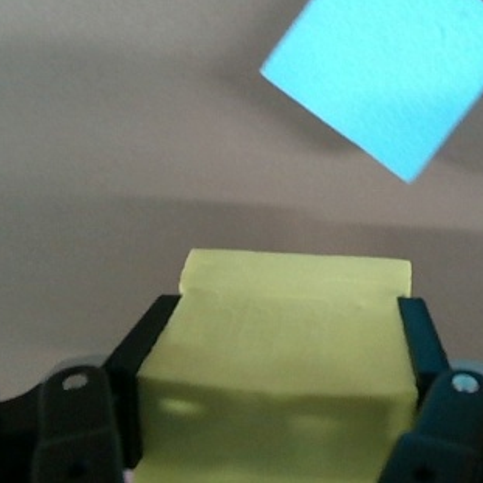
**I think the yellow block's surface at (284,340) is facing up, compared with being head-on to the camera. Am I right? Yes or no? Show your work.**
Normal (right, down, forward): (-0.02, -0.87, -0.50)
Result: Yes.

